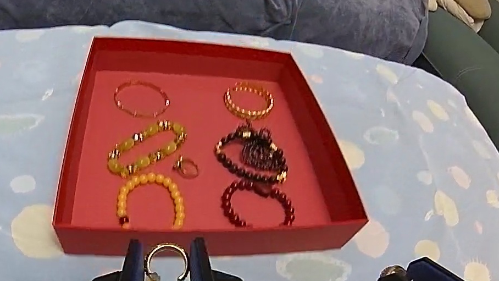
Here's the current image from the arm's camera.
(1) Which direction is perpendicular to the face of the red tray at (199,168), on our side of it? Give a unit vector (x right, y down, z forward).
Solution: x=0.27, y=-0.68, z=-0.68
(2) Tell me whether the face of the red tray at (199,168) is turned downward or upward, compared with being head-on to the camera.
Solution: up
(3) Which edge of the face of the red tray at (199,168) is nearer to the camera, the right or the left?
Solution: left
